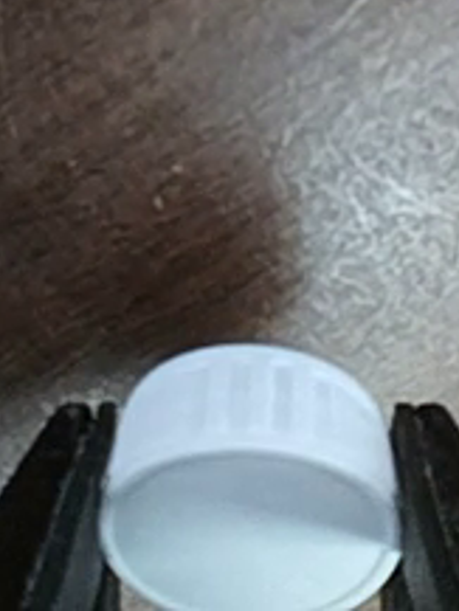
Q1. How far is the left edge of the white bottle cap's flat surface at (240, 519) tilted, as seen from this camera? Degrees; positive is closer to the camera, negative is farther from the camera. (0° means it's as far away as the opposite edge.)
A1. -3

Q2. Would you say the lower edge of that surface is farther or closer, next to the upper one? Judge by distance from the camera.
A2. Farther

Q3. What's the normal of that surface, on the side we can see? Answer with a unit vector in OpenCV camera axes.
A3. x=-0.05, y=0.55, z=-0.83

